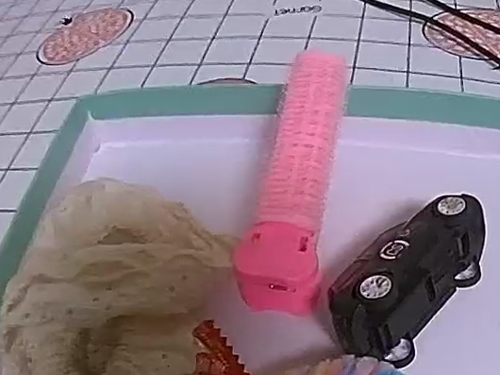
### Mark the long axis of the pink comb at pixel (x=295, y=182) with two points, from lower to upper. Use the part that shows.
(x=268, y=313) and (x=323, y=51)

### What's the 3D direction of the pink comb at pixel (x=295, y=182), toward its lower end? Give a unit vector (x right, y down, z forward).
(-0.21, 0.85, -0.49)

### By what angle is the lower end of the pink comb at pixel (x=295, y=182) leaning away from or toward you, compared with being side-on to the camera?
Toward me by 33°

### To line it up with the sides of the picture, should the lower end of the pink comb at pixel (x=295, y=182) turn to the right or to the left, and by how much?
Turn it to the right by 12°

